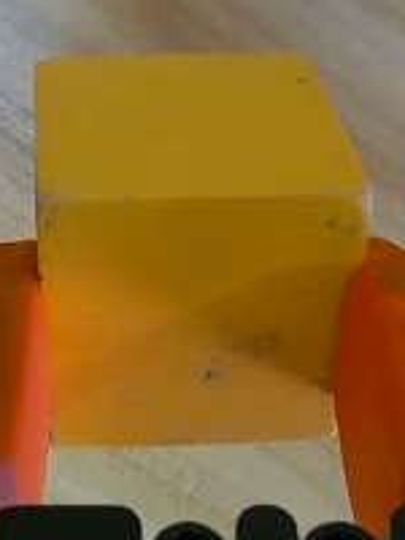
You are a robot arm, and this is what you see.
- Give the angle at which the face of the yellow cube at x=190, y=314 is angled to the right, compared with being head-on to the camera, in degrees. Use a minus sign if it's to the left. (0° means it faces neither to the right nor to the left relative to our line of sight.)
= 4
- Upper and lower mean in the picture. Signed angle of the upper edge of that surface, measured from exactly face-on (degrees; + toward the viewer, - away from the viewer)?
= 37
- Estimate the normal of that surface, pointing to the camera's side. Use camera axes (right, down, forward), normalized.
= [0.07, 0.57, -0.82]
